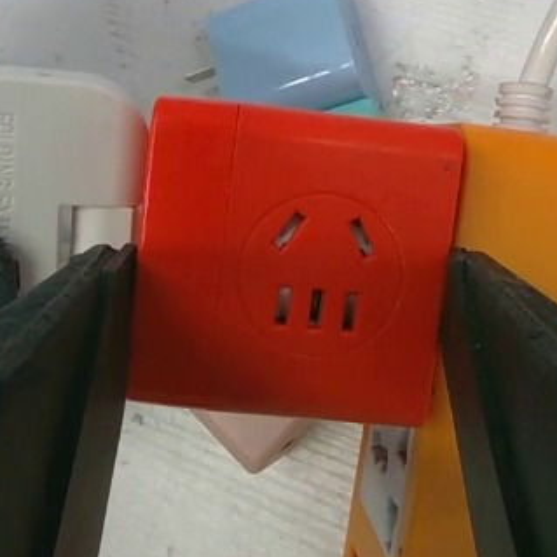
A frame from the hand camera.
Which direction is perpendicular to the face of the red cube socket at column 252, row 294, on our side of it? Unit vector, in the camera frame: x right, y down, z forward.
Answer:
x=0.05, y=0.22, z=-0.97
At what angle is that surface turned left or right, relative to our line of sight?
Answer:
Right by 1 deg
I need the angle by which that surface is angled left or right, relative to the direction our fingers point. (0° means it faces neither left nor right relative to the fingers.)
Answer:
Right by 6 deg
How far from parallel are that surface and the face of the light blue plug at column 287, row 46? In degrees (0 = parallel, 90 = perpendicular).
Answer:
29 deg
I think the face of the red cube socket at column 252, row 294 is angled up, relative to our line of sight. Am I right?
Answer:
Nope
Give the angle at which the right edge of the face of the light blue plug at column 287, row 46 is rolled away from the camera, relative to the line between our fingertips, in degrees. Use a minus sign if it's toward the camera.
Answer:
-20
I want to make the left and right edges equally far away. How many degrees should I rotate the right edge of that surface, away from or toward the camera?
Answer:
Turn it away from the camera by 22 deg
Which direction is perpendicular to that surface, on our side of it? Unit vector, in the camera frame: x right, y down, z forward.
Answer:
x=-0.37, y=-0.04, z=-0.93
